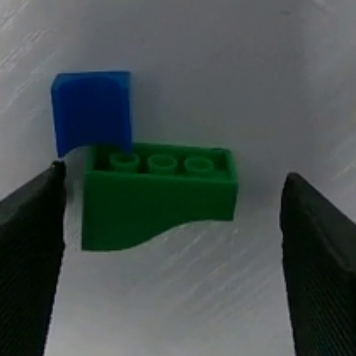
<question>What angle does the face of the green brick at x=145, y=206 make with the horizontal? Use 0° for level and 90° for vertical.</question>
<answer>3°</answer>
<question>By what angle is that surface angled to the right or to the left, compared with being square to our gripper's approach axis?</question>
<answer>To the right by 4°</answer>
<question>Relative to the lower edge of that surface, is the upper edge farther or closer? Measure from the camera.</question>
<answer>Closer</answer>
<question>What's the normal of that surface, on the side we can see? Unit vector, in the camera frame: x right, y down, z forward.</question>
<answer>x=0.03, y=0.53, z=-0.85</answer>
